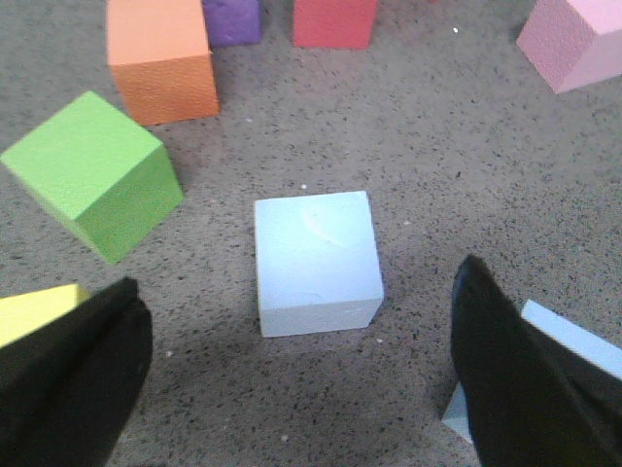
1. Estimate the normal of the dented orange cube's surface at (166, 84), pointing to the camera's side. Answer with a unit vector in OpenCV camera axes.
[0.24, 0.89, -0.39]
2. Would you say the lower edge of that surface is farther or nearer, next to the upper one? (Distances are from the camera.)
Farther.
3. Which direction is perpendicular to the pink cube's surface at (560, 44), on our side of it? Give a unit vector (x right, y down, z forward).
[-0.93, 0.33, -0.17]
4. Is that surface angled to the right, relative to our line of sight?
No.
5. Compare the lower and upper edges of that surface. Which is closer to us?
Upper.
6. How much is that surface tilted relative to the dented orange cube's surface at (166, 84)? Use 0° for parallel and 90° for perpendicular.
82 degrees.
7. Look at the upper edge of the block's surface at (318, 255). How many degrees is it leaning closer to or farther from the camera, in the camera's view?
Farther by 23 degrees.
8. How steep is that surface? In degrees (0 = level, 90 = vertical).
1 degree.
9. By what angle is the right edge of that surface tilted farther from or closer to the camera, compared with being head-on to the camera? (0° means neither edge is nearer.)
Farther by 3 degrees.
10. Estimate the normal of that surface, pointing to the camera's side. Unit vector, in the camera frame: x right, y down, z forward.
[0.04, -0.44, -0.90]
